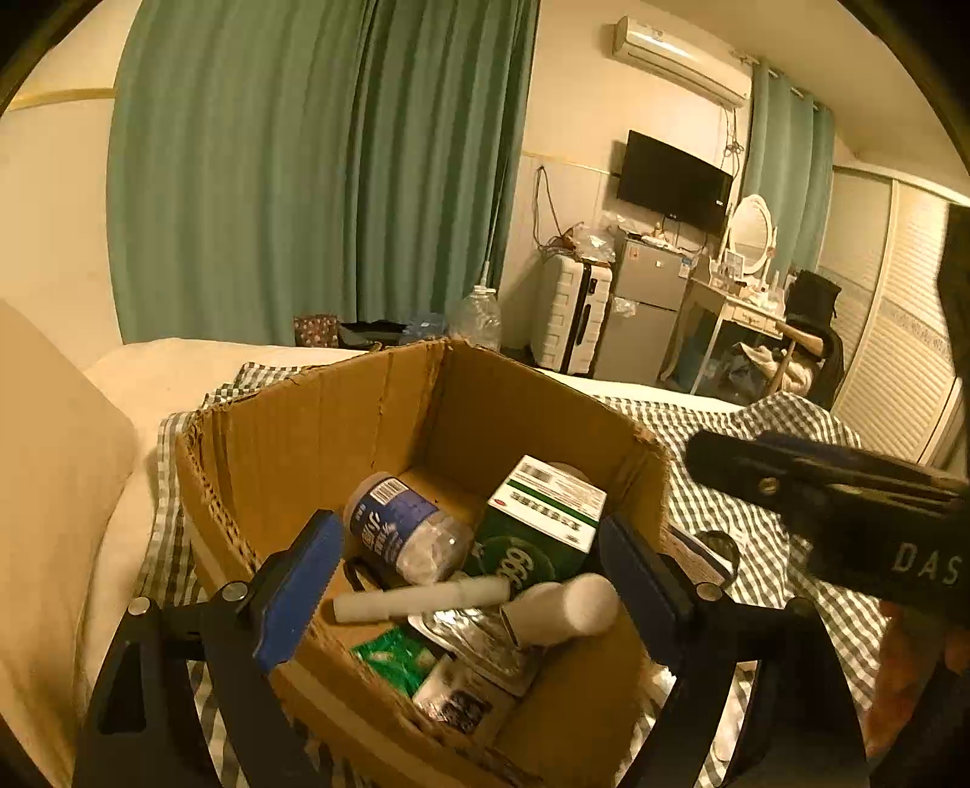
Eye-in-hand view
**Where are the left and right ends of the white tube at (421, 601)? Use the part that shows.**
(332, 611) and (509, 585)

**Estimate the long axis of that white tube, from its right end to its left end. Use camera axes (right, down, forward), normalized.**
(-0.96, 0.10, -0.25)

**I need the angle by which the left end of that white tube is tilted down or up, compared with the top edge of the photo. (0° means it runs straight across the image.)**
8 deg down

